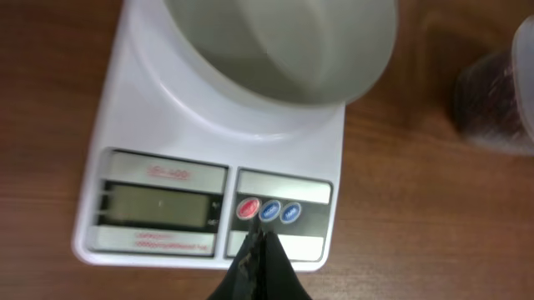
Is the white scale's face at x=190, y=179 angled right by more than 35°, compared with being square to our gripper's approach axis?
no
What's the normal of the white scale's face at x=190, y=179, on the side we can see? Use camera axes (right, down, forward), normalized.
x=0.32, y=-0.02, z=-0.95
